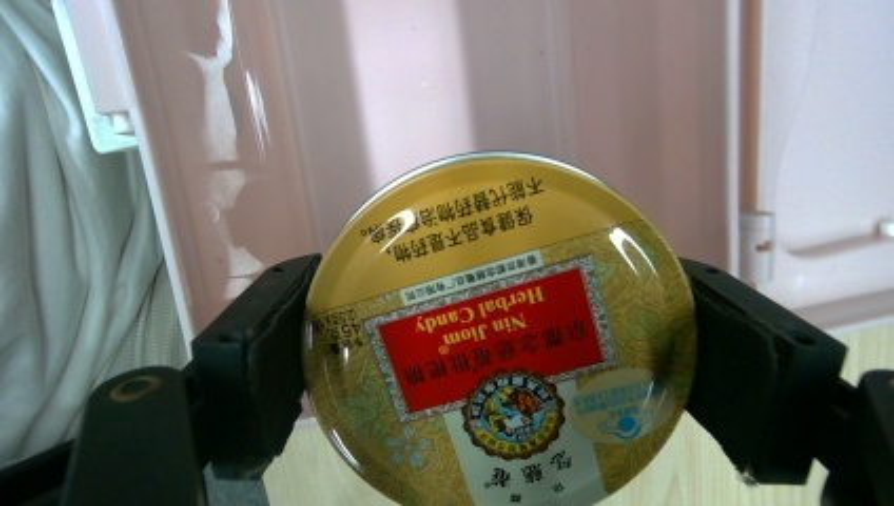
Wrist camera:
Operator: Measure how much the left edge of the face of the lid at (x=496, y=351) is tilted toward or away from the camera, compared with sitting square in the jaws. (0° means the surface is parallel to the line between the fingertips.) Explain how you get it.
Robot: Normal (right, down, forward): (-0.01, 0.21, -0.98)
Line between the fingertips: (1.00, 0.01, 0.01)
Result: 1° away from the camera
